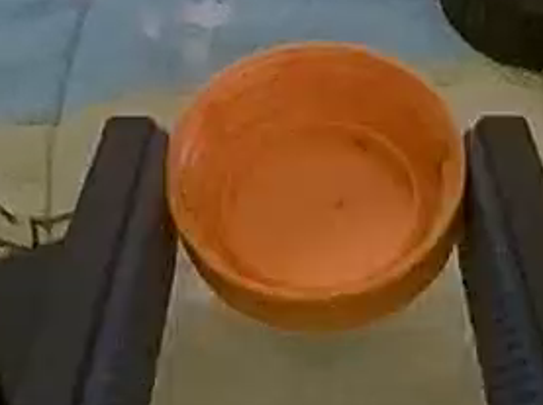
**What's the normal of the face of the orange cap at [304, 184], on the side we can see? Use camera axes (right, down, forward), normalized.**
(0.07, -0.25, -0.97)

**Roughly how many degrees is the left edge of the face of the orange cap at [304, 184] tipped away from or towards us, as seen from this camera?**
6° towards.

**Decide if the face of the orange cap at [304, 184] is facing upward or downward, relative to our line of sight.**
Up.

